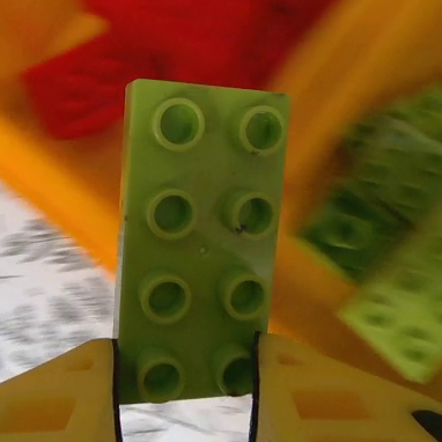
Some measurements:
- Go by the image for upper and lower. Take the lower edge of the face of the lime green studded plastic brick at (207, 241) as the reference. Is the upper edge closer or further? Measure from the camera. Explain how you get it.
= Normal (right, down, forward): (0.30, 0.13, -0.95)
Result: closer
